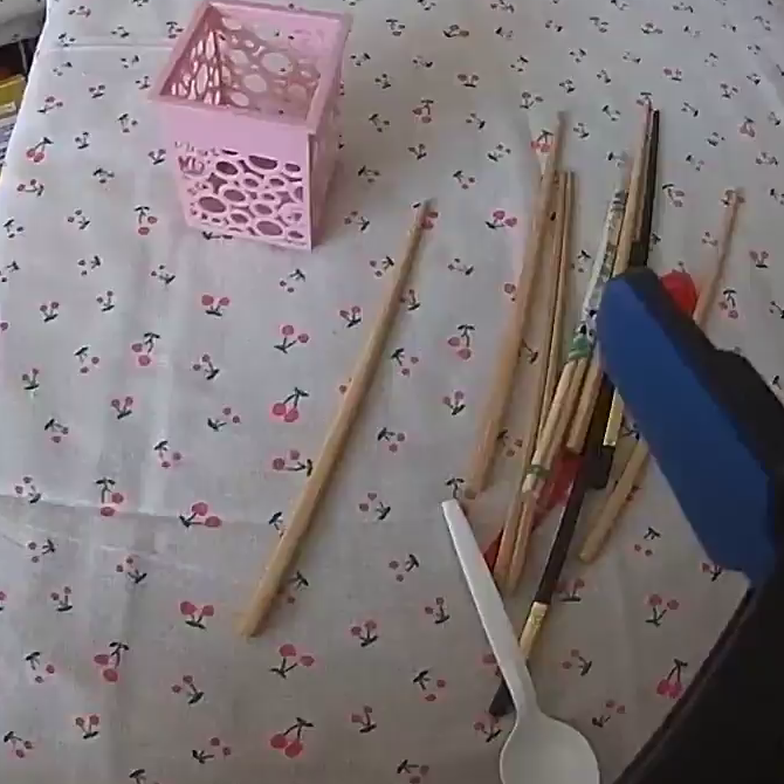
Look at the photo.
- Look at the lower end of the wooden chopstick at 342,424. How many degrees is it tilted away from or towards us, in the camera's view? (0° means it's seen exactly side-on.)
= 22 deg towards
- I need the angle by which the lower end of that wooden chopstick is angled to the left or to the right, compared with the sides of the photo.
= 23 deg left
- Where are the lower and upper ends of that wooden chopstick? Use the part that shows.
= 244,637 and 427,201
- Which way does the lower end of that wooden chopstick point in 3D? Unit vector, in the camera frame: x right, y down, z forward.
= [-0.31, 0.87, -0.39]
